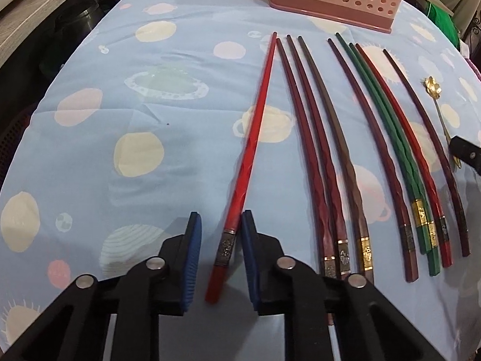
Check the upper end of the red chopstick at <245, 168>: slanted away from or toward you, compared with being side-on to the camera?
Away.
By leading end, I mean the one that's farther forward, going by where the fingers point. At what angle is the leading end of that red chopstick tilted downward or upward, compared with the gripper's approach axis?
45° up.
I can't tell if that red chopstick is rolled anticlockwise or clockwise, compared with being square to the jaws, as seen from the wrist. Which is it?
Clockwise.
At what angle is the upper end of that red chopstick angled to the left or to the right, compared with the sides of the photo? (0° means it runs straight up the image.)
13° right.
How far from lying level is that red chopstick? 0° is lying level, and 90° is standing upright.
0°.
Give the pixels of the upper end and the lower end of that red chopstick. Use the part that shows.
<274, 32> and <210, 303>
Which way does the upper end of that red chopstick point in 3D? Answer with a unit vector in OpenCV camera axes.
x=0.22, y=-0.89, z=0.41
